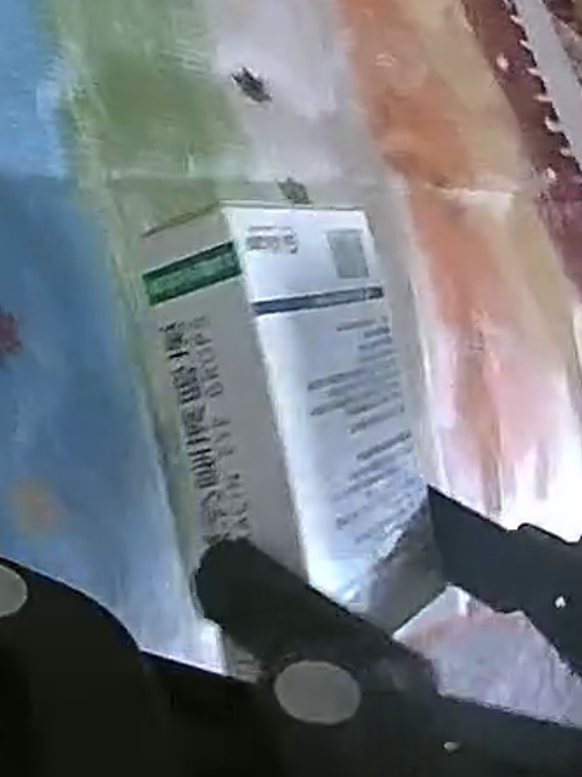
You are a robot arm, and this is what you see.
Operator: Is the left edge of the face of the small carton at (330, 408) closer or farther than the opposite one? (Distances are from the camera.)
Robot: Closer.
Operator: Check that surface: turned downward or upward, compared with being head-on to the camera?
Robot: Upward.
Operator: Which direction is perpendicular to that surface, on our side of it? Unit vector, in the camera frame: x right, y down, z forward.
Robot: [0.86, -0.20, -0.48]
